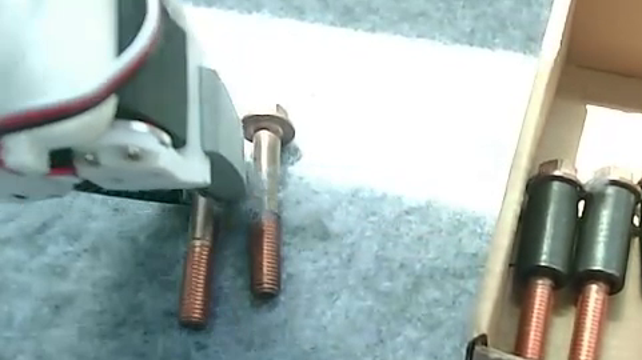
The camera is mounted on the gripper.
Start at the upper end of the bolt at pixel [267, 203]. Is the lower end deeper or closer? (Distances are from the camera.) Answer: Closer.
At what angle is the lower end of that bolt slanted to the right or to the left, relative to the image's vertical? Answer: To the left by 2 degrees.
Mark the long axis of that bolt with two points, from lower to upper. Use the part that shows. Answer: [264, 296] and [271, 104]
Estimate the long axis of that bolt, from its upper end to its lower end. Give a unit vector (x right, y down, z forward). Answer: (-0.02, 0.85, -0.52)
